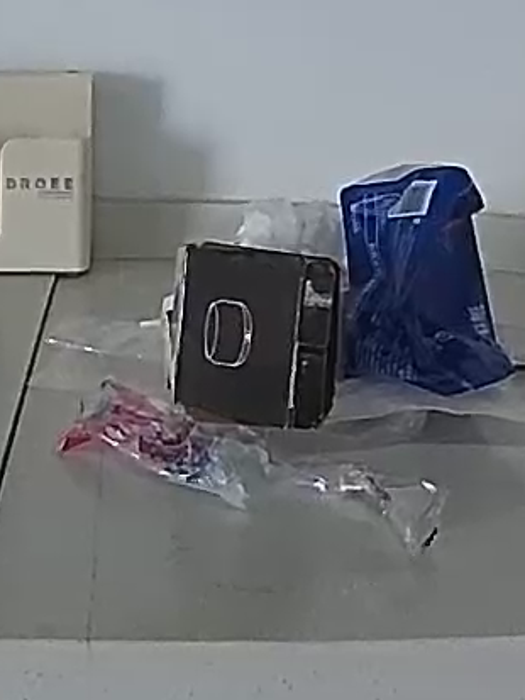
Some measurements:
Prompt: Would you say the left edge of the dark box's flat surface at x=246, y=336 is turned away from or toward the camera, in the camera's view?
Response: Away.

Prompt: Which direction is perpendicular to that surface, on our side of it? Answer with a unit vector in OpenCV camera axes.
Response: x=-0.62, y=-0.02, z=-0.79

